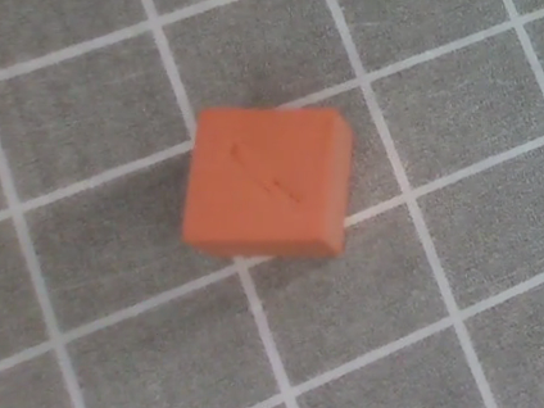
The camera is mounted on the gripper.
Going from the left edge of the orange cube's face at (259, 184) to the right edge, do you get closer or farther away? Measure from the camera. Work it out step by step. Normal (right, down, forward): (-0.18, -0.15, -0.97)
Result: Closer
